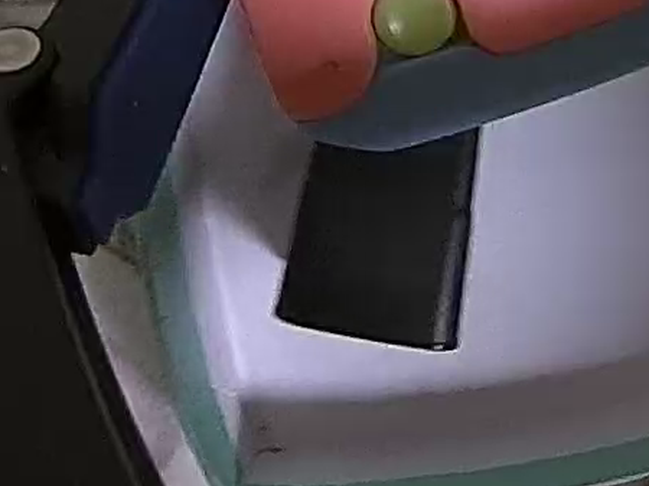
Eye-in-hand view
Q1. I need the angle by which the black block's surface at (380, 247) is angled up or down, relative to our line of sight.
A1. Down by 5°.

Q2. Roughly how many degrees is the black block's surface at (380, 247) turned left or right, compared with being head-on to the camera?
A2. Left by 6°.

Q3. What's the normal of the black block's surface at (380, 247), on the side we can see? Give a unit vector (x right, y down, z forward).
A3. x=-0.17, y=0.09, z=-0.98

